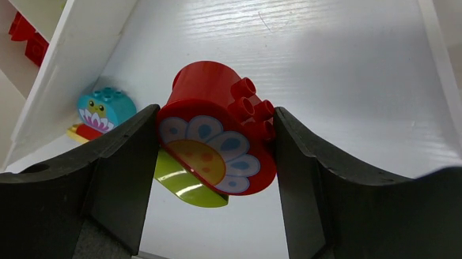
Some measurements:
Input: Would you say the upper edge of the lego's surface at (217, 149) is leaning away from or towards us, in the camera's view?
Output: Towards us
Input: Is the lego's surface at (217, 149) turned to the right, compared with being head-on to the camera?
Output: No
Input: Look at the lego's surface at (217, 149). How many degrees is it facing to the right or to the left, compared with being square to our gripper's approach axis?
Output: 8 deg to the left
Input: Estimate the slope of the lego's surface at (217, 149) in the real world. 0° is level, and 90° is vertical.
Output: 23 deg
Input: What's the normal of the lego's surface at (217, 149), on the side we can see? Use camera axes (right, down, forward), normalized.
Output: [-0.13, 0.64, -0.75]
